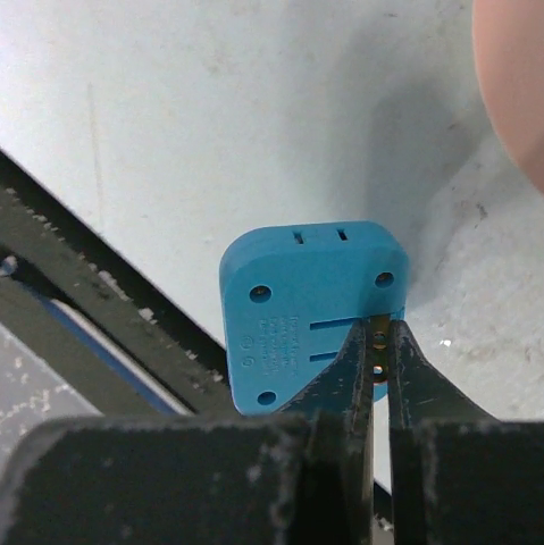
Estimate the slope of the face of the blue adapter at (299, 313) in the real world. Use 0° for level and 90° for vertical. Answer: 41°.
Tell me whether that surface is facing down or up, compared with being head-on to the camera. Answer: Down.
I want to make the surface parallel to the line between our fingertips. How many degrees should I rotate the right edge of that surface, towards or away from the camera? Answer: Turn it towards the camera by 18°.
